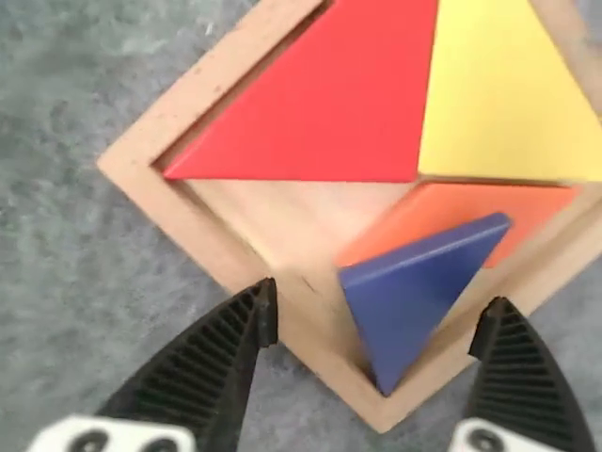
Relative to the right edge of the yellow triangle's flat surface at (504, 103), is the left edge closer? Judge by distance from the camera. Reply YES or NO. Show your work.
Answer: Normal (right, down, forward): (0.14, 0.19, -0.97)
Result: YES
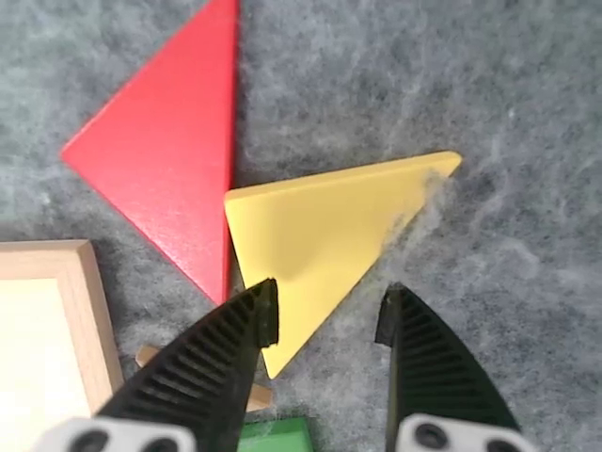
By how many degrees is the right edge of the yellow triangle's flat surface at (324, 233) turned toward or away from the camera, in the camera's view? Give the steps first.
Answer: Normal (right, down, forward): (0.00, 0.37, -0.93)
Result: 3 degrees away from the camera
